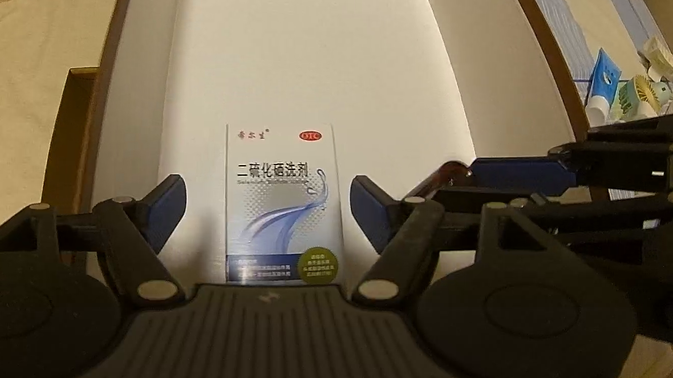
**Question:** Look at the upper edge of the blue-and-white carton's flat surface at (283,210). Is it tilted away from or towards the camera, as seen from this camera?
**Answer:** away

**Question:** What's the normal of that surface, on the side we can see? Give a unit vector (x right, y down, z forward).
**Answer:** [0.22, -0.27, -0.94]

